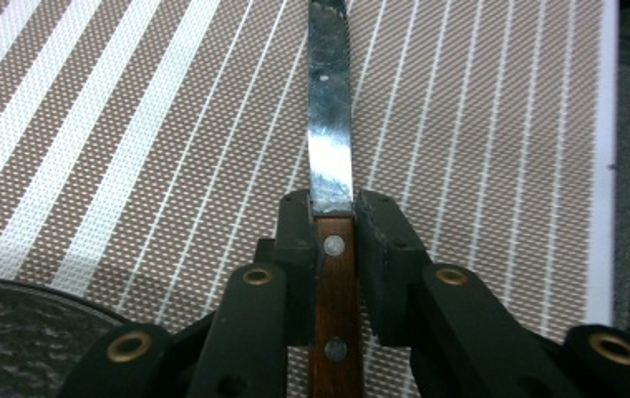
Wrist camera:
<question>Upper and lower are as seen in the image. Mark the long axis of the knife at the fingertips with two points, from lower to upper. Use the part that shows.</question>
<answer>column 341, row 396 and column 323, row 0</answer>
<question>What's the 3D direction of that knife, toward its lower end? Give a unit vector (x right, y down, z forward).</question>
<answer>(0.03, 0.96, -0.27)</answer>
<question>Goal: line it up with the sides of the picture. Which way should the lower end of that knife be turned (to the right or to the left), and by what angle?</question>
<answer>turn it 3 deg to the left</answer>
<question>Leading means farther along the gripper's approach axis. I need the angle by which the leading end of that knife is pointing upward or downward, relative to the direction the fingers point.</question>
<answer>56 deg upward</answer>
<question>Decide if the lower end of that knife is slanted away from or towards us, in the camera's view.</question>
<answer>towards us</answer>
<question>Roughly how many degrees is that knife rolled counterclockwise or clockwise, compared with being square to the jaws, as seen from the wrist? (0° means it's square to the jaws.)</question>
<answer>2 deg counterclockwise</answer>
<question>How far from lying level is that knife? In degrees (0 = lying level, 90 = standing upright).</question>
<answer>1 deg</answer>
